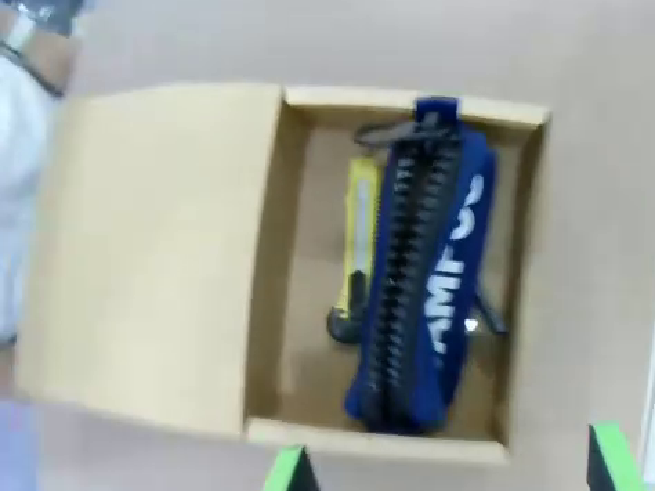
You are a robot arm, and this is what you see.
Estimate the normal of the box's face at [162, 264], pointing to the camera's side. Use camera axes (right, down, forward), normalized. [-0.17, -0.13, -0.98]
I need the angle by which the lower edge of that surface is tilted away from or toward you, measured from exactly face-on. Toward by 6°
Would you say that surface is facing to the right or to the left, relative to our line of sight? Left
